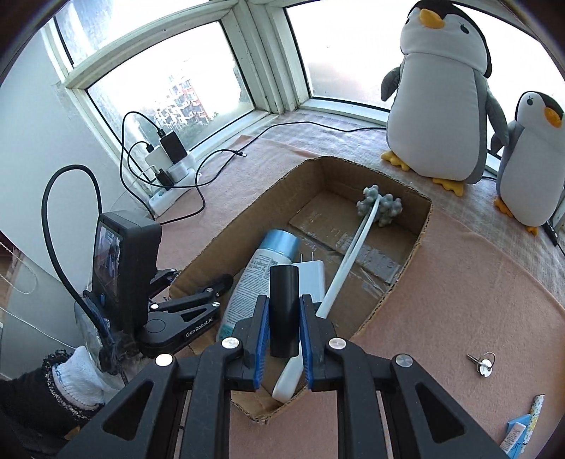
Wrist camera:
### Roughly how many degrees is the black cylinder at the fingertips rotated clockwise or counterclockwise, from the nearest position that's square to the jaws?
0 deg

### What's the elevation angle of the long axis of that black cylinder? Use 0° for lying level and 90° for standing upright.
23 deg

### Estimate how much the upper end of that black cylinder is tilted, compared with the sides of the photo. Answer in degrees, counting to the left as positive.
0

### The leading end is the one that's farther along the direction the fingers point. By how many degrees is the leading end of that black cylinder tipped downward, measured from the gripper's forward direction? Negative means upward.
-65

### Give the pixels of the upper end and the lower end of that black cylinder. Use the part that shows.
<284, 264> and <284, 357>

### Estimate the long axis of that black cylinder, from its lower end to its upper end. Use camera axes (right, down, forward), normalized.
x=0.01, y=-0.97, z=0.25

